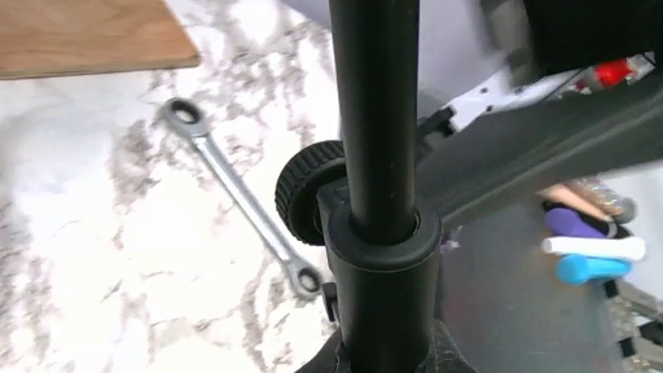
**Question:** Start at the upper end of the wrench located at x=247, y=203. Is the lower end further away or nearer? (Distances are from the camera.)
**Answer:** Nearer

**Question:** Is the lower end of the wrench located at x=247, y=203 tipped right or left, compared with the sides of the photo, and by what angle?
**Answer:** Right by 37°

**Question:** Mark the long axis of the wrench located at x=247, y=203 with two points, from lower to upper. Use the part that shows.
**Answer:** x=317, y=295 and x=169, y=99

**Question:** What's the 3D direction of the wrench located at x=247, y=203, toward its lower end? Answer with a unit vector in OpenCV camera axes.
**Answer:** [0.59, 0.79, -0.19]

